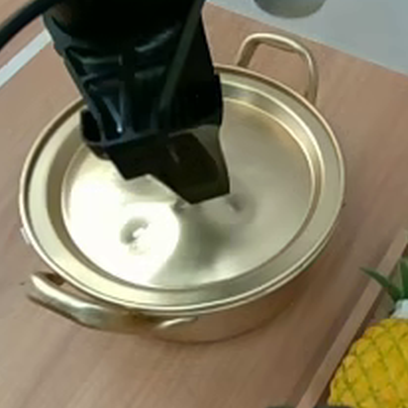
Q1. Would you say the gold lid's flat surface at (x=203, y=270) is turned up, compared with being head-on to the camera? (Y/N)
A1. Y

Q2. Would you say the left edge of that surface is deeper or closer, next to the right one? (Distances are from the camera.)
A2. Deeper

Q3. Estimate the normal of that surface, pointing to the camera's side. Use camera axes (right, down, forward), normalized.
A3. [-0.12, -0.61, -0.78]

